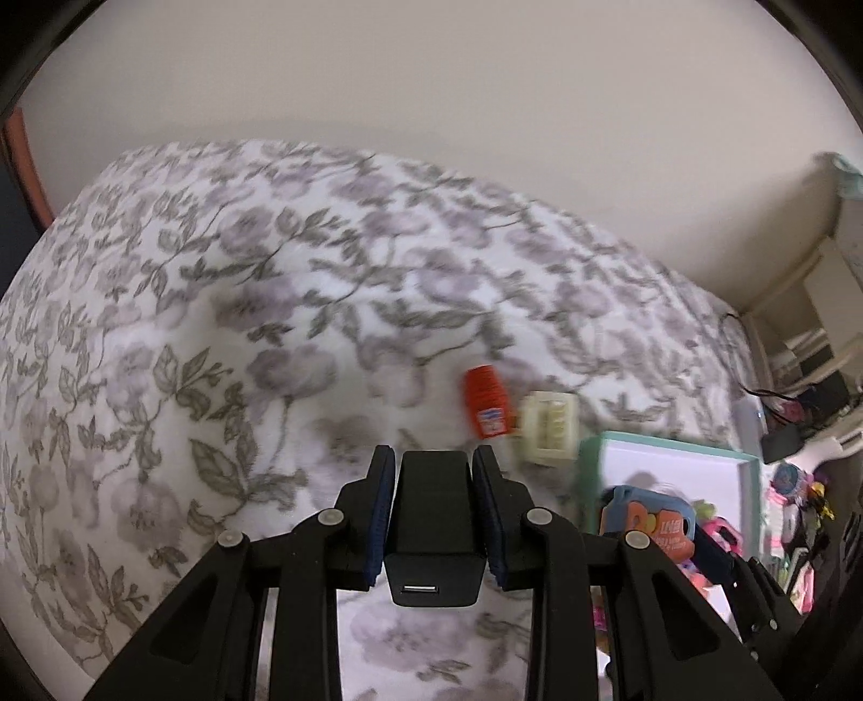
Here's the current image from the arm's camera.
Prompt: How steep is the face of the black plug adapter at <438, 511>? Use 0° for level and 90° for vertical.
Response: 32°

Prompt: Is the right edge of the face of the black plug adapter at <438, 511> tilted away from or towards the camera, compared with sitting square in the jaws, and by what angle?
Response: 0°

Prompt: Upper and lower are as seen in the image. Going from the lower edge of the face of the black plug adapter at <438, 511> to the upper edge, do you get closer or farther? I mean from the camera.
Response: farther

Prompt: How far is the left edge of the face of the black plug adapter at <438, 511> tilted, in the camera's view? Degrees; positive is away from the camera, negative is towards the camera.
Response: -2

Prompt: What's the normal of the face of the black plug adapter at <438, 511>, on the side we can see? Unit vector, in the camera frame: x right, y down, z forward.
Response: [0.02, -0.86, -0.51]

